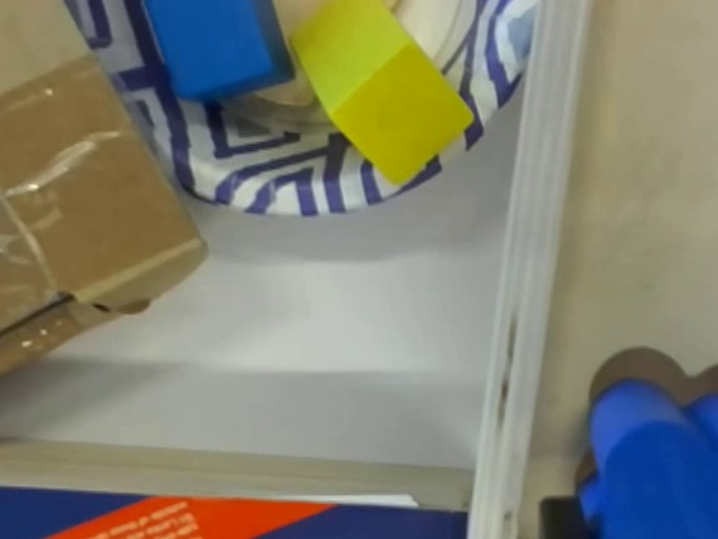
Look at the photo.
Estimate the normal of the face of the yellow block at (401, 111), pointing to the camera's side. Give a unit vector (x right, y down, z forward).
(0.25, 0.47, -0.85)
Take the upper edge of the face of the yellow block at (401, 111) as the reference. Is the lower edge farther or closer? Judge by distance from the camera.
farther
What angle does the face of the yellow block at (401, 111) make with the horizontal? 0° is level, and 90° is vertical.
33°
